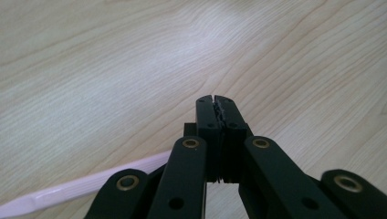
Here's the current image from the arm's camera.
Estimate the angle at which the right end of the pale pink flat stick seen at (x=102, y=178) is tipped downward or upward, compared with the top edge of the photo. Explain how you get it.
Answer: Ends: right (x=171, y=153); left (x=0, y=215)
Result: Up by 20°.
